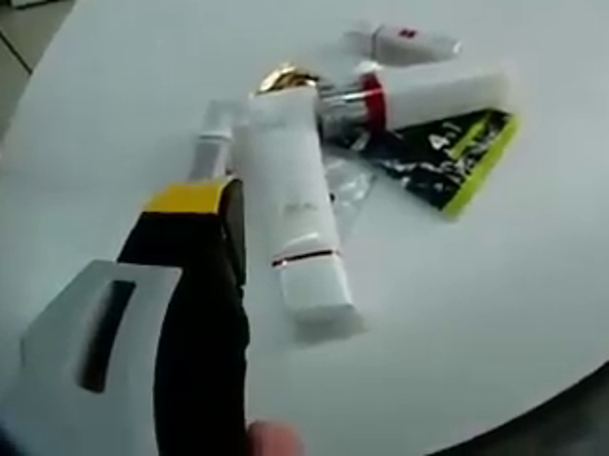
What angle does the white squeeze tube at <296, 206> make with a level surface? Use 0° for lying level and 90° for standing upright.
1°.
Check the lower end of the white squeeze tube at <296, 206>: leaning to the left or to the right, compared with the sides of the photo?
Right.
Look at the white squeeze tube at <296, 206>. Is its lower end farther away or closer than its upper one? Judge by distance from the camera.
Closer.
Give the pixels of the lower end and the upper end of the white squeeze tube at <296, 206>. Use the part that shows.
<323, 321> and <280, 88>
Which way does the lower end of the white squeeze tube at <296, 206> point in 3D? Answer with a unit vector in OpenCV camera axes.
x=0.14, y=0.84, z=-0.52
